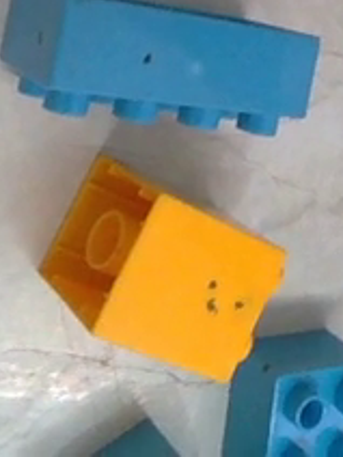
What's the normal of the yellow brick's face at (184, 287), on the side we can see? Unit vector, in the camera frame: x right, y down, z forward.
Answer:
(0.47, 0.33, -0.82)
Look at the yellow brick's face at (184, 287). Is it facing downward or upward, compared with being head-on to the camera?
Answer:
Downward.
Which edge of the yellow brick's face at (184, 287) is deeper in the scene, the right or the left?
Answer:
The right edge.
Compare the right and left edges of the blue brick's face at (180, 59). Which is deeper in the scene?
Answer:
The right edge.
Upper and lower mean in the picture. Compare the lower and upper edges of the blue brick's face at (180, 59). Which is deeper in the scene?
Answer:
The lower edge.
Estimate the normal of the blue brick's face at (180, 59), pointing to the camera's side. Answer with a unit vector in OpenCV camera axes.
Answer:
(0.47, 0.33, -0.82)
